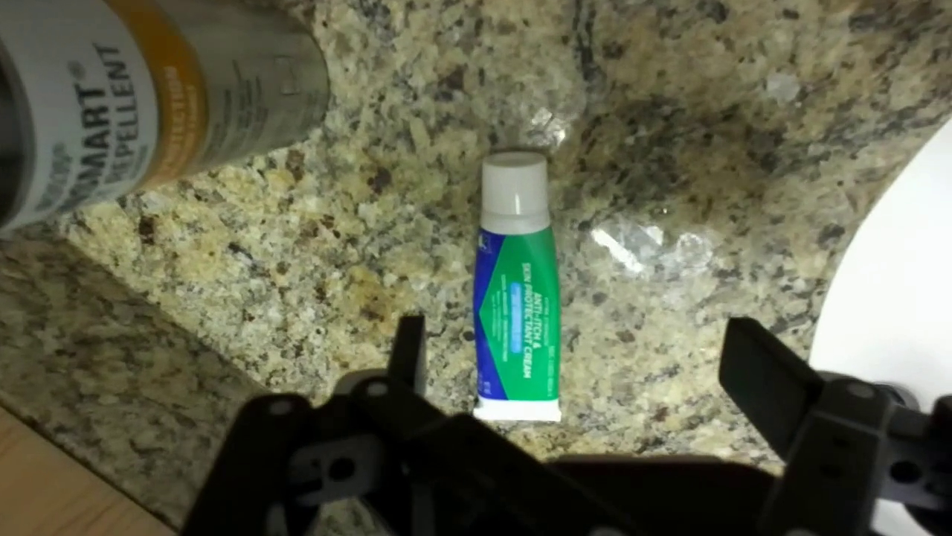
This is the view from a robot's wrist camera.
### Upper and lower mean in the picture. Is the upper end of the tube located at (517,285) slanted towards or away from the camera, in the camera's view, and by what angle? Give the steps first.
Ends: upper (516,152); lower (518,421)
Axis, lower to upper (right, down, forward): x=-0.04, y=-0.91, z=-0.42
Result: 28 deg towards.

